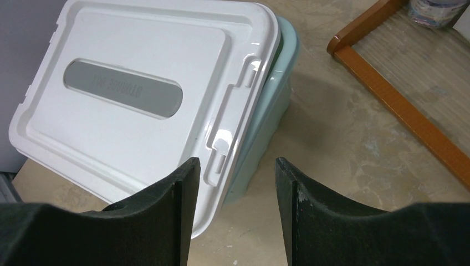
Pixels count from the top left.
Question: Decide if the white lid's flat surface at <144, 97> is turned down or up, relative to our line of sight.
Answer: Up.

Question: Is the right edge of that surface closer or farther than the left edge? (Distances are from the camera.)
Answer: Closer.

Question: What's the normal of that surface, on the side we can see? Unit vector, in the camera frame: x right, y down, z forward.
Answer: (-0.33, -0.22, -0.92)

